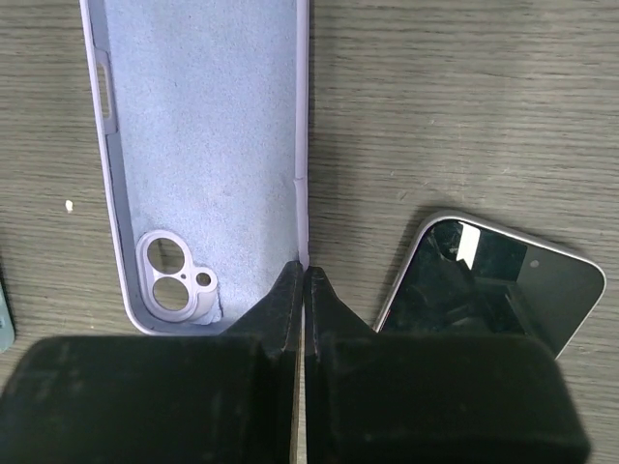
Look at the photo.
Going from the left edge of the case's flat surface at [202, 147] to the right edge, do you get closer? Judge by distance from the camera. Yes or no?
Yes.
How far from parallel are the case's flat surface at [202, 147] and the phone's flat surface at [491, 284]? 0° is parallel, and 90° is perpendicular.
4 degrees.
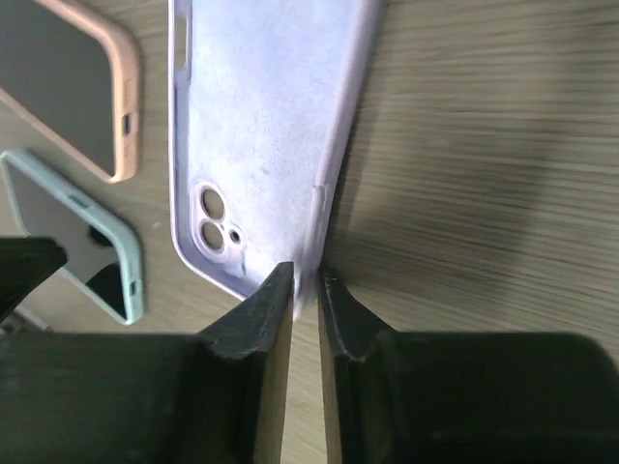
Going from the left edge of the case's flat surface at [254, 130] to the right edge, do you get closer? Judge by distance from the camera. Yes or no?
Yes.
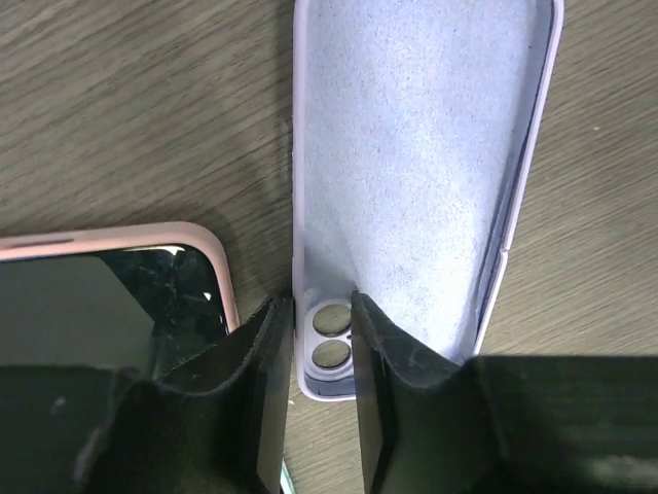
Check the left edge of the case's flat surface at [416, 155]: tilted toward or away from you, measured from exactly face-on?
Toward.
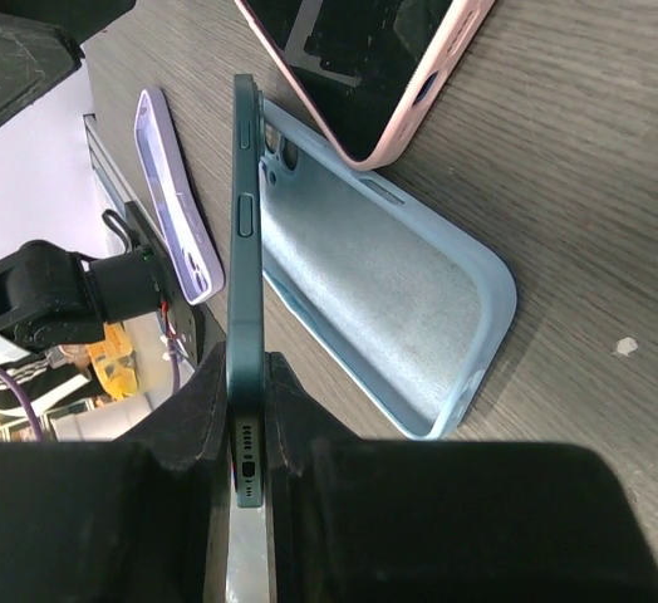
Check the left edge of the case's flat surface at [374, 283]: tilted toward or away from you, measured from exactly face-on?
Away.
